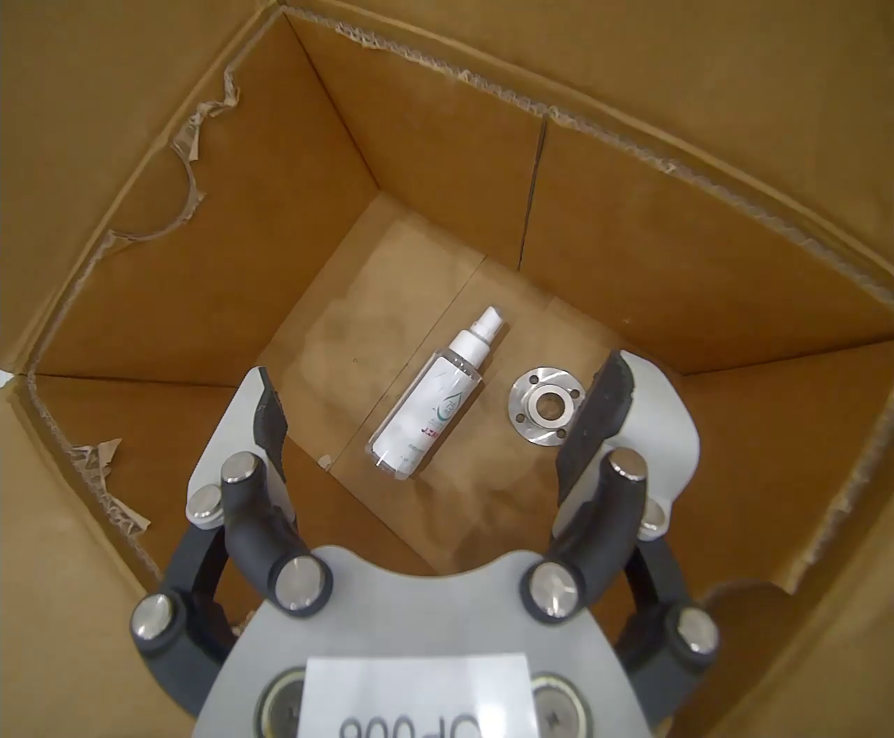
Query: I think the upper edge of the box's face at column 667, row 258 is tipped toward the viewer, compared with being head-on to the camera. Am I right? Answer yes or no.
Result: Yes
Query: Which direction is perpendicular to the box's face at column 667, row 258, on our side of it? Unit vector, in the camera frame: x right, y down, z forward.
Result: (-0.59, 0.81, -0.03)
